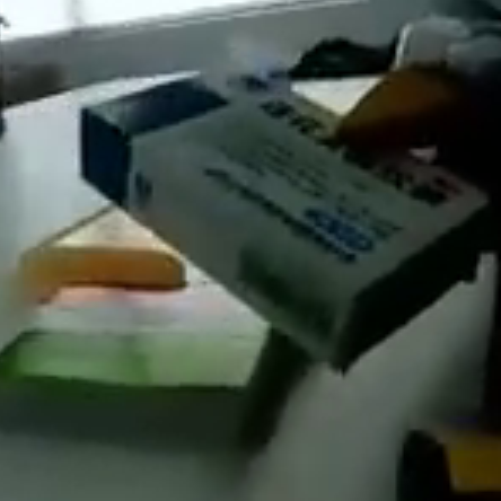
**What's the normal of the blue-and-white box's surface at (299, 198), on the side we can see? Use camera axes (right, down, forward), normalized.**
[0.15, -0.76, -0.63]

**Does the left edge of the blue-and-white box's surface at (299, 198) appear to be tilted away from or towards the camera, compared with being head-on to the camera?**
towards the camera

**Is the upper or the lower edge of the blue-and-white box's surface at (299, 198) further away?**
the upper edge

